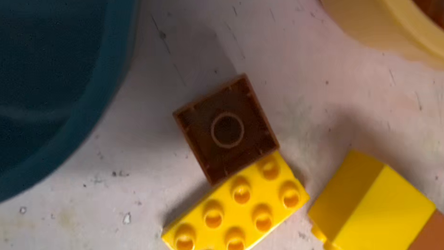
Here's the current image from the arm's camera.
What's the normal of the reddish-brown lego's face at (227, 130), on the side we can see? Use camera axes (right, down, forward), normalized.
(0.01, 0.14, -0.99)
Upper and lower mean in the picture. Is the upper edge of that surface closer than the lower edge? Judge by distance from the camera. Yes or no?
yes
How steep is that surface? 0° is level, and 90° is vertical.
4 deg
